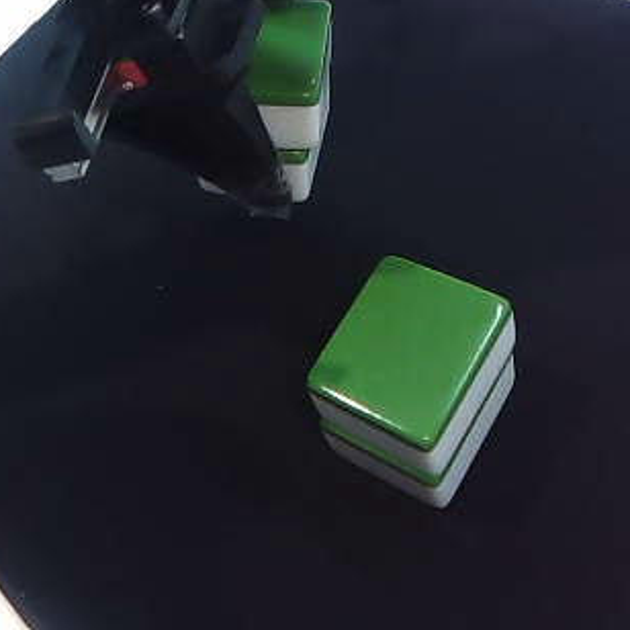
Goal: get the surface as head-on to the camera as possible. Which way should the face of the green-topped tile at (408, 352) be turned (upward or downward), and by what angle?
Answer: Turn it downward by 27°.
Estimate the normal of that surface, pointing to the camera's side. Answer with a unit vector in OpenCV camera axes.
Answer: (-0.18, -0.48, -0.86)
